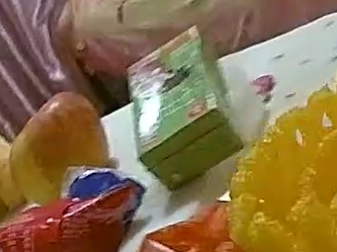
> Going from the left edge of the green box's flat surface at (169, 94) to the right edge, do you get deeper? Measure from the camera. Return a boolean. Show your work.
Normal (right, down, forward): x=-0.53, y=-0.63, z=-0.57
Result: false
